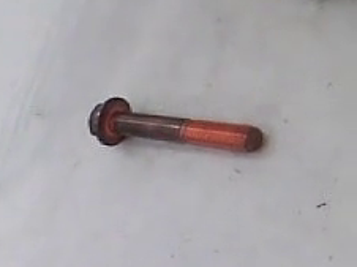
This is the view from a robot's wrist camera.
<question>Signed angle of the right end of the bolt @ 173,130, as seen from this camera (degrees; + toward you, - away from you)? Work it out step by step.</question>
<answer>Ends: right 263,141; left 89,119
Axis, left to right (right, down, forward): (0.76, 0.13, -0.64)
Result: 40</answer>
